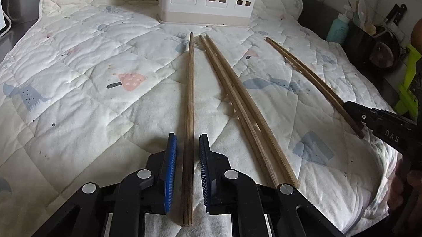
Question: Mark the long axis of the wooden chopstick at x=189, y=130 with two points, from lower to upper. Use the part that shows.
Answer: x=186, y=226 and x=191, y=33

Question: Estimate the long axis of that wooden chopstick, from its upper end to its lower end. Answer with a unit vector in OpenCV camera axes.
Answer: (0.06, 0.76, -0.65)

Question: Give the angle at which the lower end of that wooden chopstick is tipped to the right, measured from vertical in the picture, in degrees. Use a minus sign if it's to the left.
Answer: -2

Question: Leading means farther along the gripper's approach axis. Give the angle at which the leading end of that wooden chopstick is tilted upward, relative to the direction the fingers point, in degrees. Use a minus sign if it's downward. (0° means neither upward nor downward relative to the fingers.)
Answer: 26

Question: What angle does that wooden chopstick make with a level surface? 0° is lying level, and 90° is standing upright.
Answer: 0 deg

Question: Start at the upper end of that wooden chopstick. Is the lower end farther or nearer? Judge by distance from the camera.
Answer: nearer

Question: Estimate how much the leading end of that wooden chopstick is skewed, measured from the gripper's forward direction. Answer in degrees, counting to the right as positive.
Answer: 2

